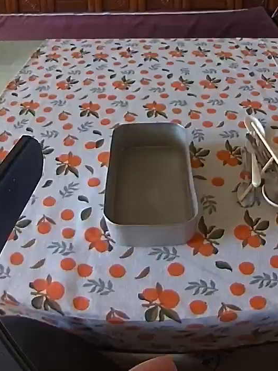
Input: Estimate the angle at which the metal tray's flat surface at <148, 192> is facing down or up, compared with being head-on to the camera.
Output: up by 38°
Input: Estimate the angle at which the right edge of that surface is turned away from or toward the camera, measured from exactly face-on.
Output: toward by 3°
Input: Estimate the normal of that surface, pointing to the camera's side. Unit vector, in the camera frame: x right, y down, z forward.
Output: (-0.06, -0.64, -0.77)
